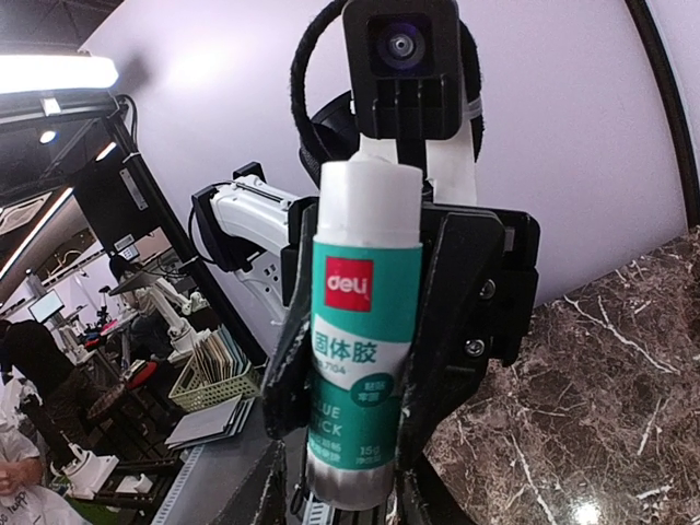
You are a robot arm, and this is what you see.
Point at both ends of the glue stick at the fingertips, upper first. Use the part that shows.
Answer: (x=374, y=158) and (x=346, y=510)
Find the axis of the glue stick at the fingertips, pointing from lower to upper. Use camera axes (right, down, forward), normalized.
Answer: (0.06, -0.99, -0.10)
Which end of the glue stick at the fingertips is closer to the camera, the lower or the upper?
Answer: The upper end
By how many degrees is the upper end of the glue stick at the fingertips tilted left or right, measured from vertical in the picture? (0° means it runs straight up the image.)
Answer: 5° right
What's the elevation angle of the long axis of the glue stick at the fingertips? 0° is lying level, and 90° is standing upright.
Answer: 56°
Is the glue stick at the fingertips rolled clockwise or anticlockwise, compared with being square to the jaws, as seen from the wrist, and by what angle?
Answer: 4° clockwise
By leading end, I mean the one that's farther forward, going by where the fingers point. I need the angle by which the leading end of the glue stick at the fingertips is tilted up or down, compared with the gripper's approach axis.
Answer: 71° up
